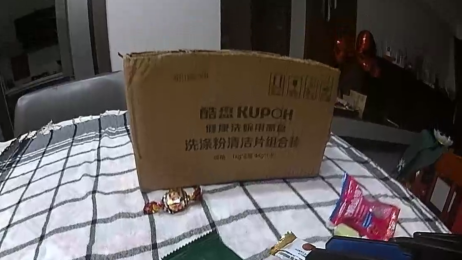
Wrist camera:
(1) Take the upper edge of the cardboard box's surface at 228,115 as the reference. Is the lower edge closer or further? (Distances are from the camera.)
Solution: Further.
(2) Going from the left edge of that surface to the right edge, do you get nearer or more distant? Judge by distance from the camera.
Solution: More distant.
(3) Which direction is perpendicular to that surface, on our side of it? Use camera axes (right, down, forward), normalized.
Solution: [0.30, 0.36, -0.88]
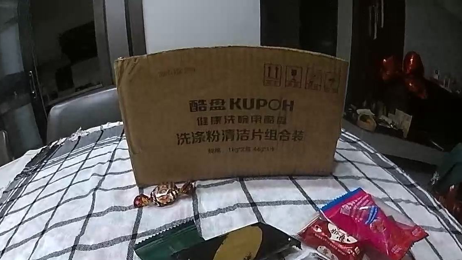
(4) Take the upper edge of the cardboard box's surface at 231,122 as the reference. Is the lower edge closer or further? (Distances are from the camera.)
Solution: Further.
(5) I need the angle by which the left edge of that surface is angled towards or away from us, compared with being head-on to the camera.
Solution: Towards by 9 degrees.
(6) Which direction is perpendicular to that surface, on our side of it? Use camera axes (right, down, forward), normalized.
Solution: [0.14, 0.31, -0.94]
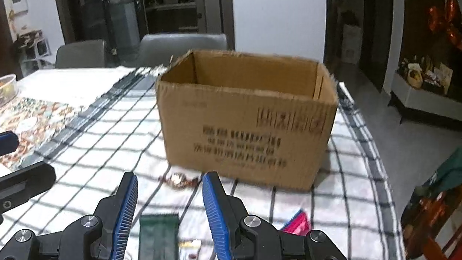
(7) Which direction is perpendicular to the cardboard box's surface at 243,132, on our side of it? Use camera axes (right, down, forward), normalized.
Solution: [-0.24, 0.58, -0.78]
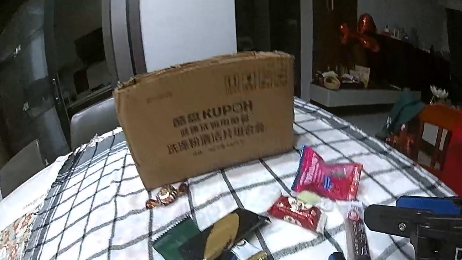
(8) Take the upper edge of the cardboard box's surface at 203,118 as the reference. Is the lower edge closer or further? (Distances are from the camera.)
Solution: Further.
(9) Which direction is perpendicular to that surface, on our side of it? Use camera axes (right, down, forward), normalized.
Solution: [0.23, 0.37, -0.90]
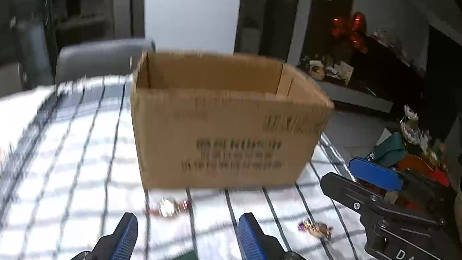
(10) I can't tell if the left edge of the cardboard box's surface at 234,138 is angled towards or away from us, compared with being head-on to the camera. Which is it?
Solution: Towards.
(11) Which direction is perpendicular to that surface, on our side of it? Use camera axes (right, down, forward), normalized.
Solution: [0.21, 0.61, -0.76]
